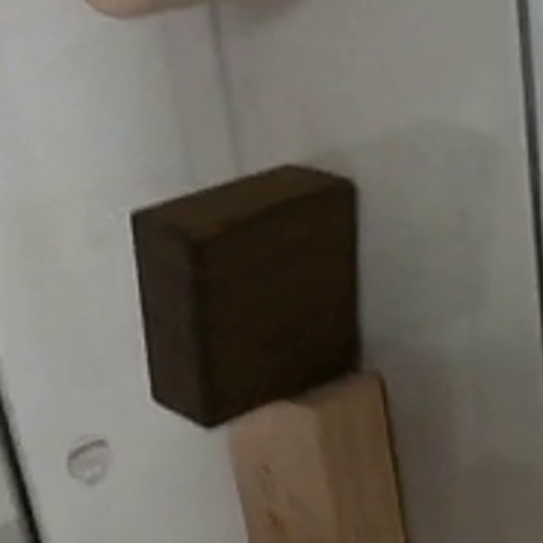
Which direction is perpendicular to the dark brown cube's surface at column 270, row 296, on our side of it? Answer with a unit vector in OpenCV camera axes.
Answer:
[0.55, 0.24, -0.80]
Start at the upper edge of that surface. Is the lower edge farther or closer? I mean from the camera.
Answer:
Farther
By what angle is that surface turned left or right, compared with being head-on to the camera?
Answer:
Right by 35 degrees
